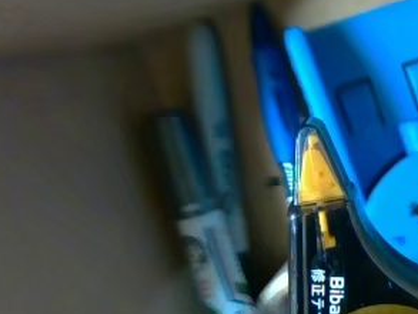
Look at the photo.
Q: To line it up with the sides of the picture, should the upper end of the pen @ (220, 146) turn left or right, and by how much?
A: Turn it right by 11 deg
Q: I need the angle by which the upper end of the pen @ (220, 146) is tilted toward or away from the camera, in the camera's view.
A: Toward by 2 deg
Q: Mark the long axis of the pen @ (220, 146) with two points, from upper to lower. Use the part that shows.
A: (198, 23) and (242, 261)
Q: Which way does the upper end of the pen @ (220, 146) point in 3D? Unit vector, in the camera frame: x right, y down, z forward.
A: (-0.17, -0.98, -0.05)
